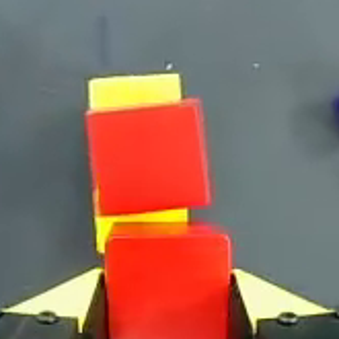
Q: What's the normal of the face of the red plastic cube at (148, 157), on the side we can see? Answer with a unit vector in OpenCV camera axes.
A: (0.10, 0.00, -0.99)
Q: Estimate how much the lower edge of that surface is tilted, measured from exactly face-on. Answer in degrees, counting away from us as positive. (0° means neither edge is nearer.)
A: -2
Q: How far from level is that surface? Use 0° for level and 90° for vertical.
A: 1 degree
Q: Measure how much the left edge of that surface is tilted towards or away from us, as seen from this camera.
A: 3 degrees towards us
